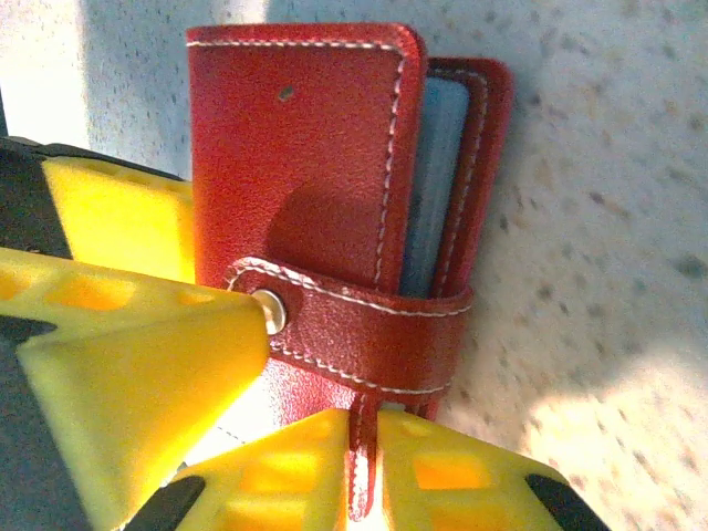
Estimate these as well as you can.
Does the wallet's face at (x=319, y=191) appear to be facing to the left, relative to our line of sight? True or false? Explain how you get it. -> Normal (right, down, forward): (-0.56, 0.18, -0.81)
Result: true
